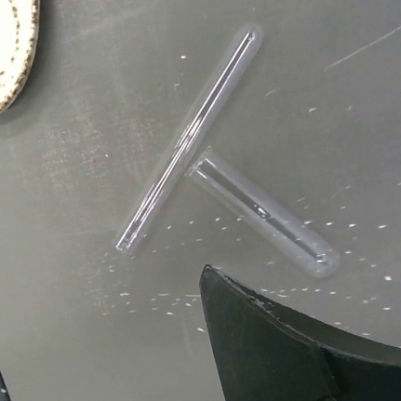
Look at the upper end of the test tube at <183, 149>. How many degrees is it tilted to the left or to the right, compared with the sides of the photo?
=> right by 31 deg
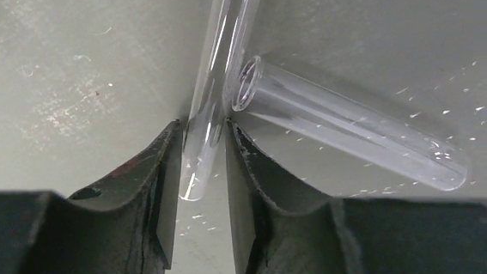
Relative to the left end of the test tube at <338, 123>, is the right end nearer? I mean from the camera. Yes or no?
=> no
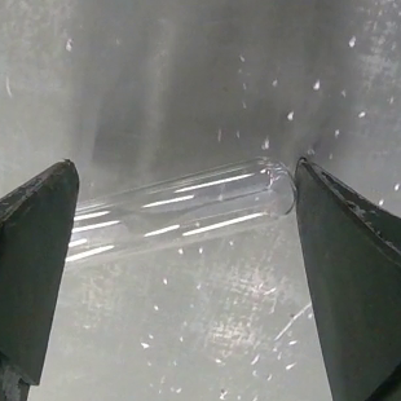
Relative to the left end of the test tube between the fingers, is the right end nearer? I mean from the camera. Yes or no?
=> yes
